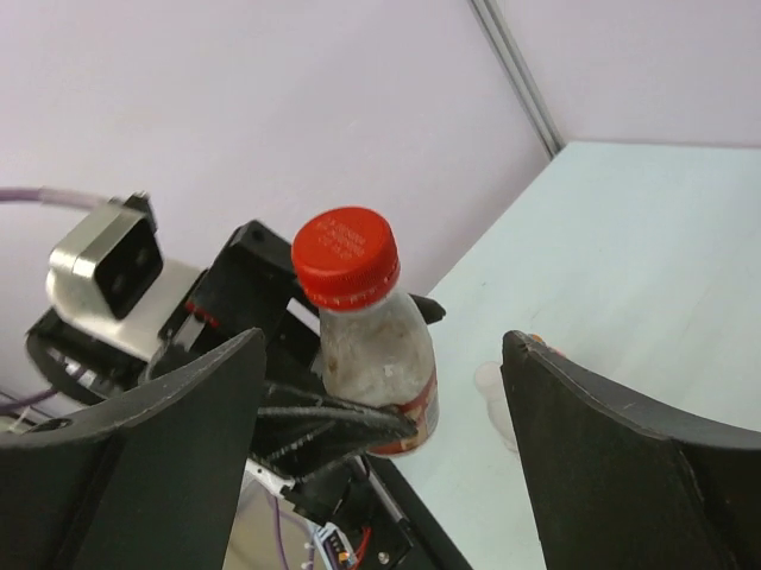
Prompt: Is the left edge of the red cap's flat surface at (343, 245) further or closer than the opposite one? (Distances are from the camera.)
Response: Further

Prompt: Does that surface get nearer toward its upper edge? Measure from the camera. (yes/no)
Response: No

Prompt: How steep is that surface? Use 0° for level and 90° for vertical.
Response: 30 degrees

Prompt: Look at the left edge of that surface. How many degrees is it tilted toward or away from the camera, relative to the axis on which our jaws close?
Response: Away by 7 degrees

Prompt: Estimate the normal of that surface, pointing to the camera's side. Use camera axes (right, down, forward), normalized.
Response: x=-0.15, y=-0.62, z=-0.77

